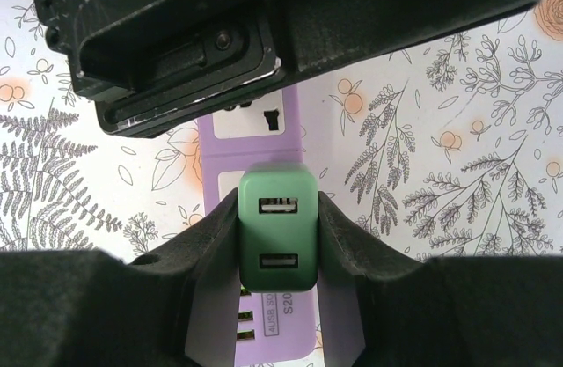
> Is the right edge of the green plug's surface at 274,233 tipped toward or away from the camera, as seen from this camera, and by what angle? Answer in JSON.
{"direction": "toward", "degrees": 3}
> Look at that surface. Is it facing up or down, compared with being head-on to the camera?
Down.
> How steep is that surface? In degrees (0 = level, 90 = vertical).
6 degrees.
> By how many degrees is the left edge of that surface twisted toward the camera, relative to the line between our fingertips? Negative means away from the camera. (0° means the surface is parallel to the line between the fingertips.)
-1
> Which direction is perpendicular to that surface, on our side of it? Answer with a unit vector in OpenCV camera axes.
[-0.03, 0.10, -0.99]
